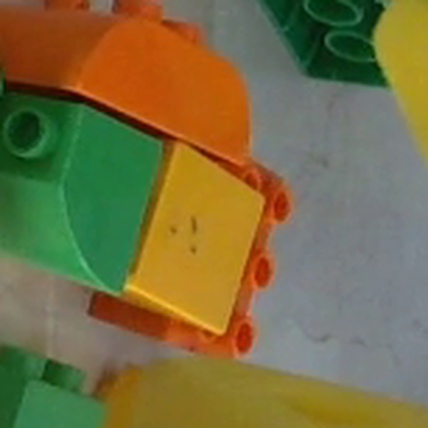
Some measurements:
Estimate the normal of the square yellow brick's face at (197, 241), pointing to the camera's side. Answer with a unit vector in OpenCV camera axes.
[0.86, 0.19, -0.47]

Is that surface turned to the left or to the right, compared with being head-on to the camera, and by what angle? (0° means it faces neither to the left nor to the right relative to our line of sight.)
61° right.

